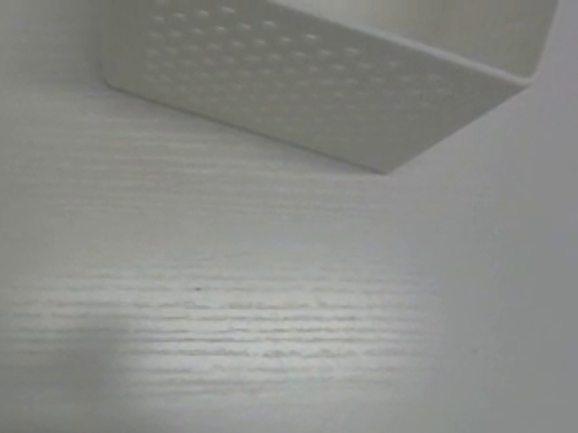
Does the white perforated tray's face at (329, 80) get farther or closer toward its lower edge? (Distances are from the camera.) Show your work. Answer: Normal (right, down, forward): [-0.25, 0.94, -0.23]
Result: farther
